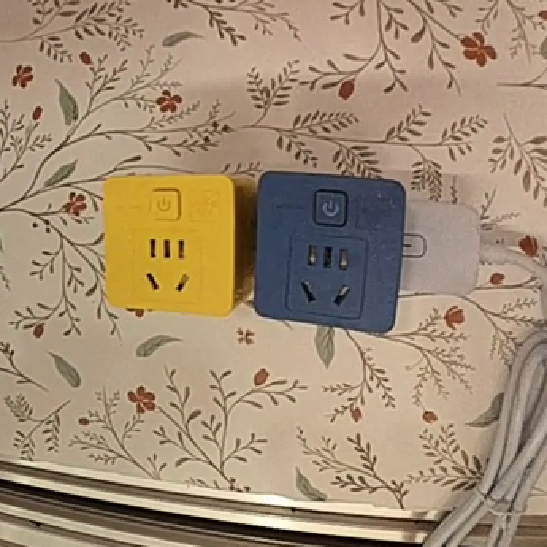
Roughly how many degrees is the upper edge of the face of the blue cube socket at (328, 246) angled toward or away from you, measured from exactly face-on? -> 5° toward me.
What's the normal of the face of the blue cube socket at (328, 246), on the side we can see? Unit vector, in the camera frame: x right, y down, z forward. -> [-0.18, 0.13, -0.98]
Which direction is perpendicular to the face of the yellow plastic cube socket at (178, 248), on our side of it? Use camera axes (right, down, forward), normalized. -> [-0.15, 0.14, -0.98]
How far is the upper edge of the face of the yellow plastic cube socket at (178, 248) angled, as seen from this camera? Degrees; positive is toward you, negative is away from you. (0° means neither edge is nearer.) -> 6
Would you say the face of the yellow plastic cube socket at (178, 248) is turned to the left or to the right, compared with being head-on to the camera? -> To the left.
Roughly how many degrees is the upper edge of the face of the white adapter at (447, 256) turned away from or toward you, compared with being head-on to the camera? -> 5° toward me.
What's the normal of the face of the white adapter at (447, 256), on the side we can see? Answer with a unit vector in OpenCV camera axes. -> [-0.15, 0.12, -0.98]
